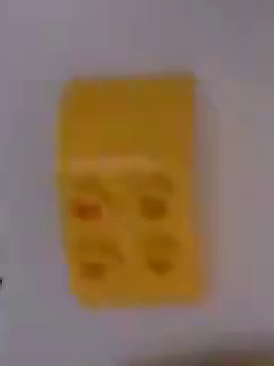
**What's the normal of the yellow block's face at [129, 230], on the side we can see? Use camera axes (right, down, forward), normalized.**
[-0.14, 0.48, -0.86]

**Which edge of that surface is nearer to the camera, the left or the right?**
right

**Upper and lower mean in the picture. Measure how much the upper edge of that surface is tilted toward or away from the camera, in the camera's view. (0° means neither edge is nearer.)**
toward by 33 degrees

